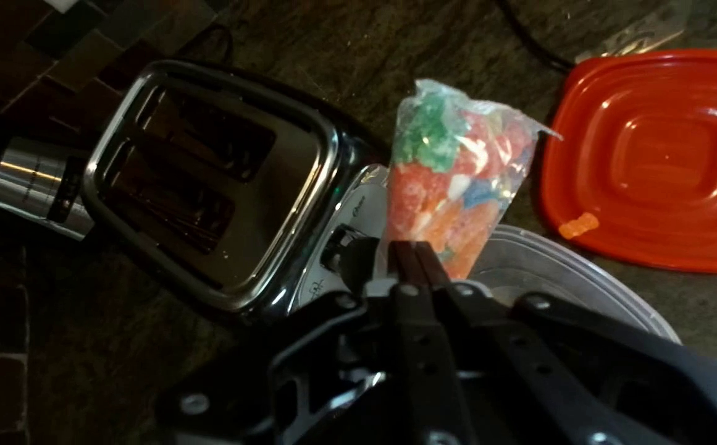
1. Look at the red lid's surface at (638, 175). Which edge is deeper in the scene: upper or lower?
Upper.
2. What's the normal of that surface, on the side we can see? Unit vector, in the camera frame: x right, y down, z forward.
[-0.38, -0.27, -0.89]
